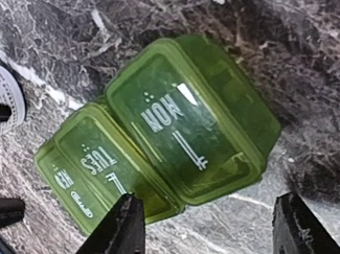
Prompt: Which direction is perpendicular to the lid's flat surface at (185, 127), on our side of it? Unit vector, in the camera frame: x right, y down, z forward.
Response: x=-0.51, y=0.40, z=-0.76

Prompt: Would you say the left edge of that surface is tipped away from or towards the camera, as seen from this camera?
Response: Away.

